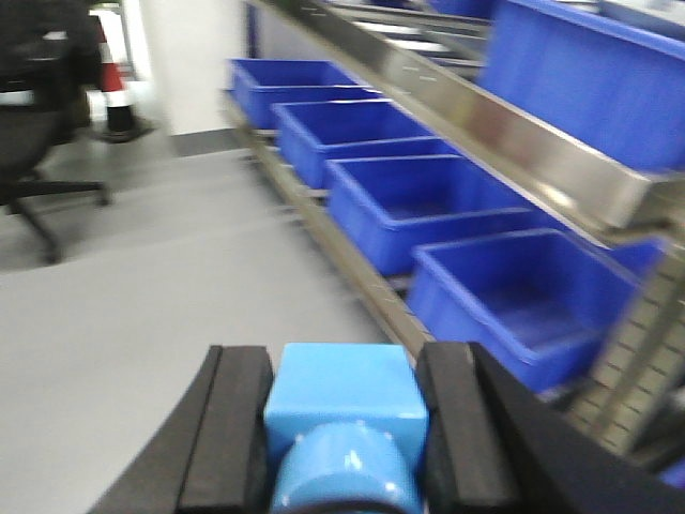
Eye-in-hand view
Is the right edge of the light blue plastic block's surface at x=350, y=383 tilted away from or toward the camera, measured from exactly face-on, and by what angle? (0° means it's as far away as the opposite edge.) 3 deg away from the camera.
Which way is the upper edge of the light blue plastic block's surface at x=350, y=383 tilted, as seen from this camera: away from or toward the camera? Away from the camera.
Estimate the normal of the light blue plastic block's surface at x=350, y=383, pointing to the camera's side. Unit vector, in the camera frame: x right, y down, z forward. [0.02, -0.94, -0.33]
